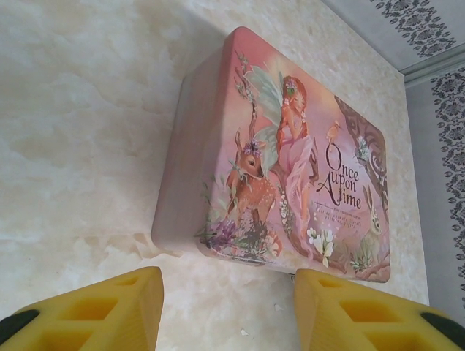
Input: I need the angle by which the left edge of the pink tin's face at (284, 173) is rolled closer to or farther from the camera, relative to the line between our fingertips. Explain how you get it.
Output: Normal (right, down, forward): x=0.62, y=-0.17, z=-0.77
Line between the fingertips: x=1.00, y=0.01, z=0.02
Result: Closer by 37°.
